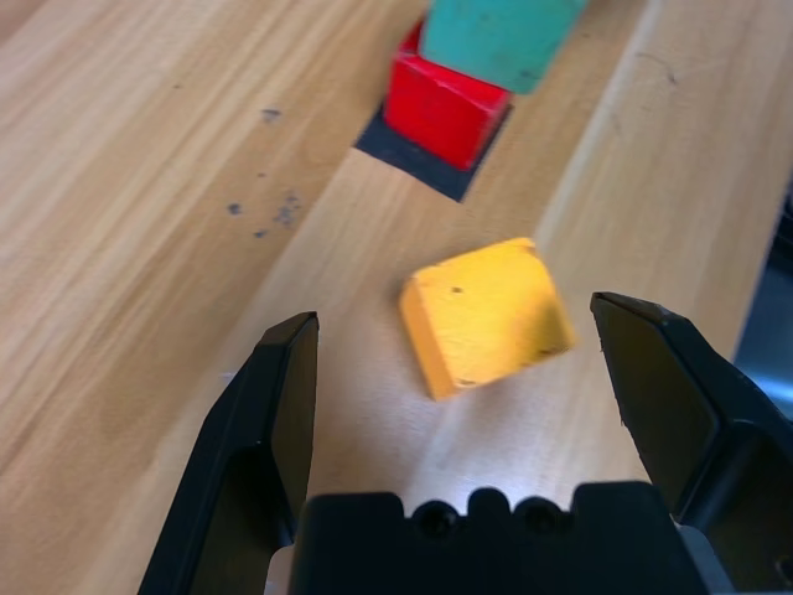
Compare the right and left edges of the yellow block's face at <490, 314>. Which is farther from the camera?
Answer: The right edge
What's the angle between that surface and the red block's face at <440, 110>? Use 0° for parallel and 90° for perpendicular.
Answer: 89°
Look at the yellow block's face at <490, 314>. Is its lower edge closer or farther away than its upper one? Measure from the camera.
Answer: Closer
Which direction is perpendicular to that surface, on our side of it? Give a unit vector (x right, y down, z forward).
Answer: x=0.10, y=-0.26, z=-0.96
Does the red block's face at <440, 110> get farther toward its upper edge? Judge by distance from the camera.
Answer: Nope
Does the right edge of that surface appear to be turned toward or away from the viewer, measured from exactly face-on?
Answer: Toward the viewer
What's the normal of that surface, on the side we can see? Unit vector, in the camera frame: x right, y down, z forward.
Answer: x=-0.52, y=0.81, z=-0.27
